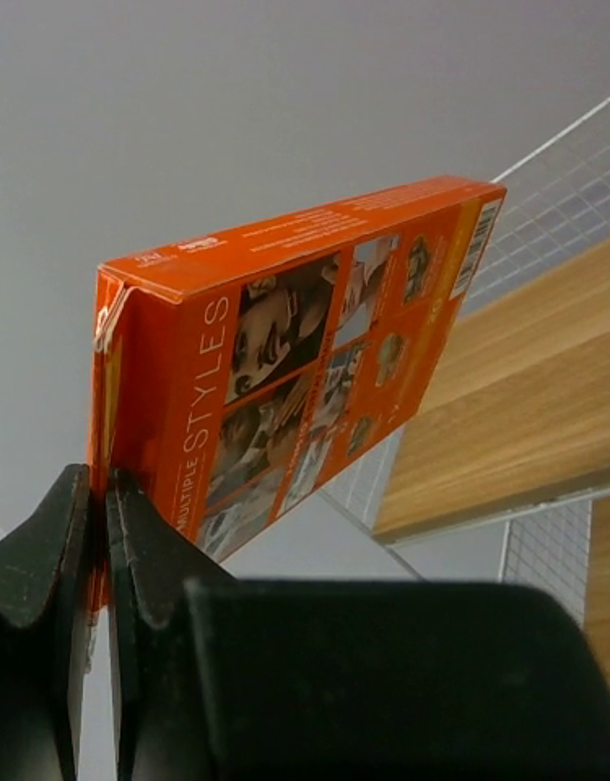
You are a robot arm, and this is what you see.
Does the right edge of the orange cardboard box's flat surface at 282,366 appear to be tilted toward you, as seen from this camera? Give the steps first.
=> Normal (right, down, forward): [0.82, 0.42, -0.38]
Result: no
